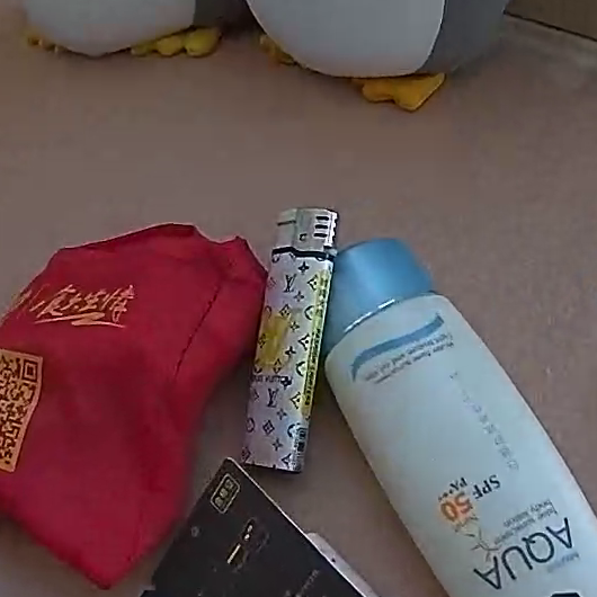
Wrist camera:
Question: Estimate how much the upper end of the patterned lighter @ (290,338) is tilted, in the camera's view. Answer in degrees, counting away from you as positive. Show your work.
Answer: Ends: upper (311,206); lower (271,470)
Axis, lower to upper (right, down, forward): (0.15, -0.96, 0.22)
Result: 10

